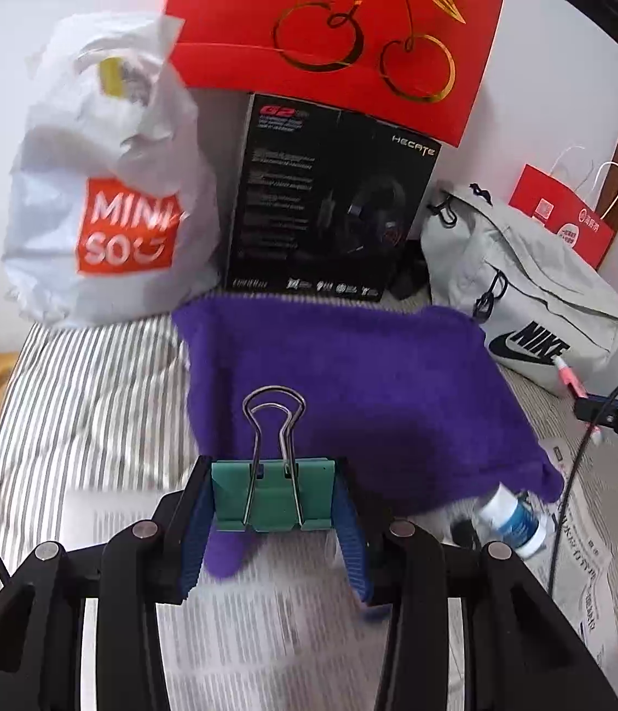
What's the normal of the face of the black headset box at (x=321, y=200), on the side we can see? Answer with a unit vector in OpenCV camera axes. [0.20, 0.72, -0.66]
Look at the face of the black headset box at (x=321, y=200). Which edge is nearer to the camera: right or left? the left edge
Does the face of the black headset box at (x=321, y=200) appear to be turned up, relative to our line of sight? no
